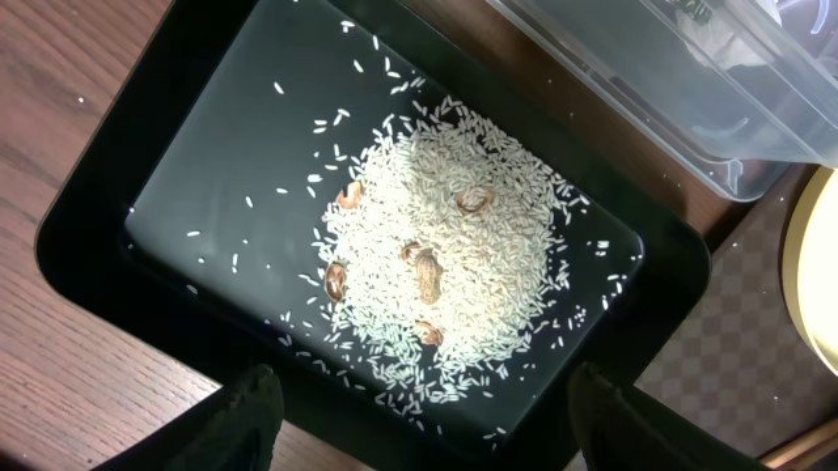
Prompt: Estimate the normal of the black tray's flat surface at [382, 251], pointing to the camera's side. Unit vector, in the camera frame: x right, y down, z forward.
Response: [0.07, 0.18, -0.98]

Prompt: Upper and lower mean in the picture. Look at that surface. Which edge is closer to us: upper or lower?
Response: upper

